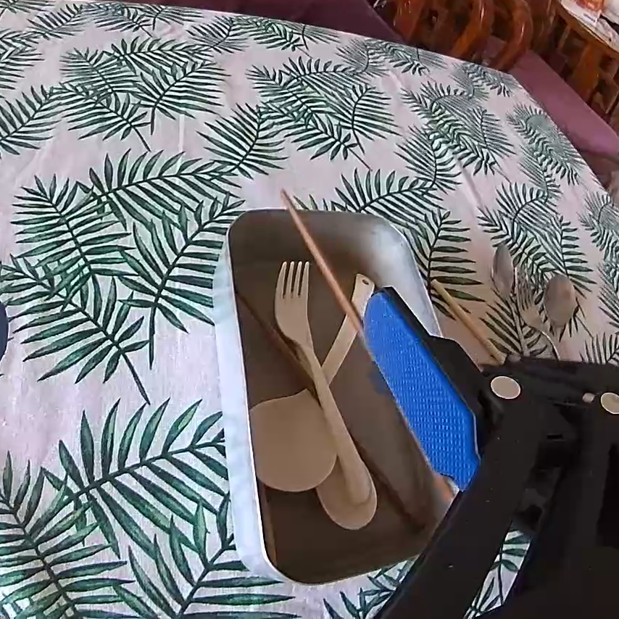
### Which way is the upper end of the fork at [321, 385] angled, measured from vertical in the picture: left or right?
Left

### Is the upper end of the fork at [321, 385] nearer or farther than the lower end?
Farther

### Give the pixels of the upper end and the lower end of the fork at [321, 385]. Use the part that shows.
[273, 267] and [365, 502]

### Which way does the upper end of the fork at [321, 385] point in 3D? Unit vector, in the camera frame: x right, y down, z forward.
(-0.37, -0.84, 0.40)

